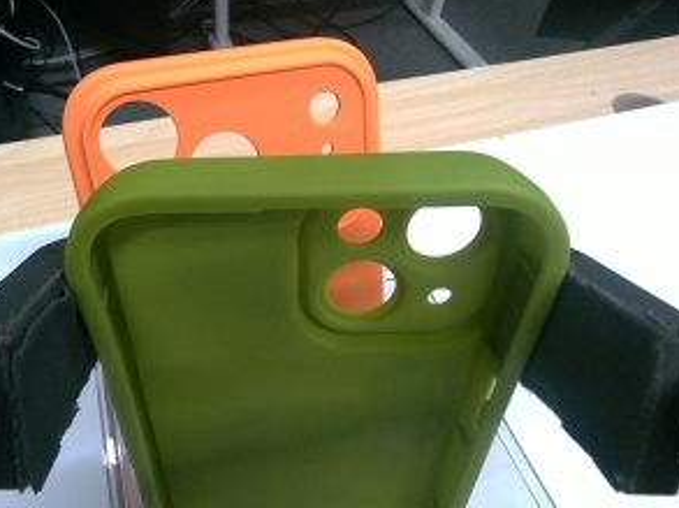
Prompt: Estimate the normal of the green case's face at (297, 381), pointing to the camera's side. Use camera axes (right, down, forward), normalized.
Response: x=0.18, y=0.54, z=-0.82

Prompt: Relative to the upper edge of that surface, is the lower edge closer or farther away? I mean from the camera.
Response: farther away

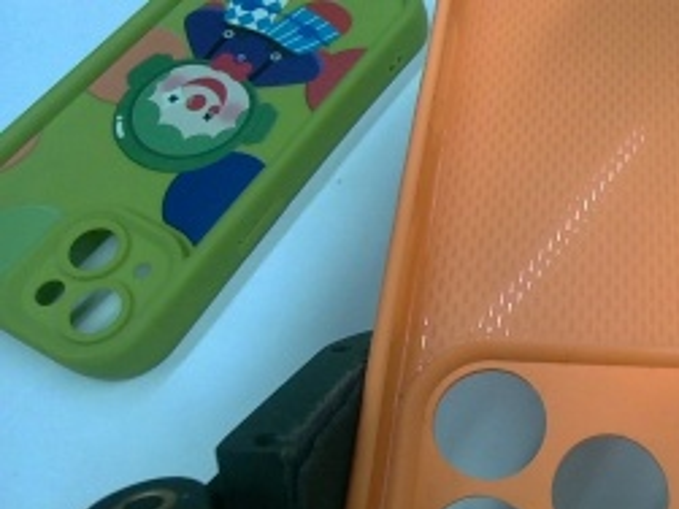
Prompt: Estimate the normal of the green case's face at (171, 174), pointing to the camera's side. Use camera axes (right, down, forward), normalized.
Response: x=-0.30, y=-0.46, z=-0.84

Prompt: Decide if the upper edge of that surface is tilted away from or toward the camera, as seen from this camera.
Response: away

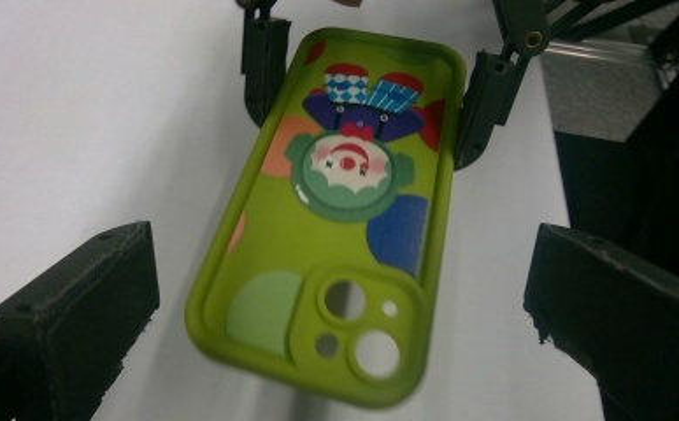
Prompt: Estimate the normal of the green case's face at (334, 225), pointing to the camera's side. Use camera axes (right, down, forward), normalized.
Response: x=0.06, y=-0.46, z=-0.89

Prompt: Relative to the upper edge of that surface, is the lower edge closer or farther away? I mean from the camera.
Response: closer

